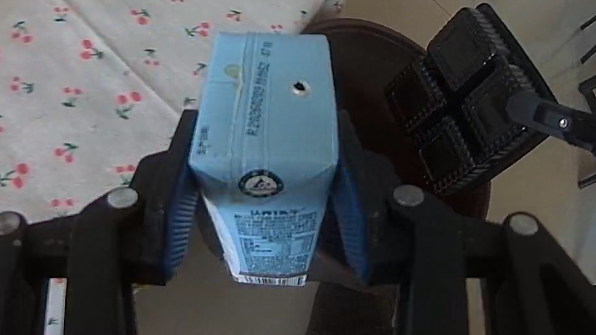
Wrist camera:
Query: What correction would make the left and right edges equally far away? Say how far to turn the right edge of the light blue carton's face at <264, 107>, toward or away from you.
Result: turn it toward me by 2°
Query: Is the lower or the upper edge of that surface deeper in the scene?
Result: the upper edge
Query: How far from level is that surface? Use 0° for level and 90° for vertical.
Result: 20°
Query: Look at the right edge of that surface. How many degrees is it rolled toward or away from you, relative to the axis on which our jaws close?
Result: away from me by 1°
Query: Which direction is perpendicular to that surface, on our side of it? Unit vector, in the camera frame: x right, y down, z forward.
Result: [0.10, -0.43, -0.90]
